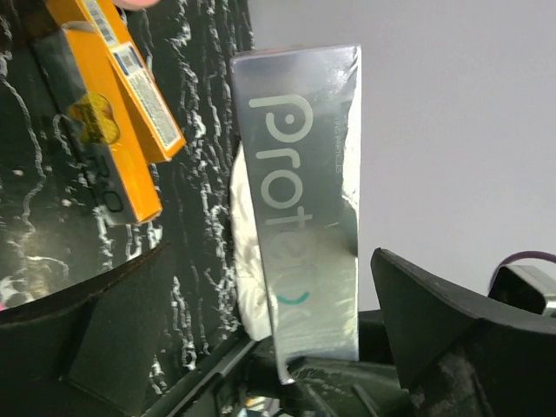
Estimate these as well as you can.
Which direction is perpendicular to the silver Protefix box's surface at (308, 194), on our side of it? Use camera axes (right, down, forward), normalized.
(0.07, 0.45, -0.89)
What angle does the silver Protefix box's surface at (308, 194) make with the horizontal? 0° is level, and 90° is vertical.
67 degrees
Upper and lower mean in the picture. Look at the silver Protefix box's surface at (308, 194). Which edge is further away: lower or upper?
Lower
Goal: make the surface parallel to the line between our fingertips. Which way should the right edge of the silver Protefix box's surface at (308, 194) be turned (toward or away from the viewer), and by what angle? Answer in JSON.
{"turn": "toward", "degrees": 4}
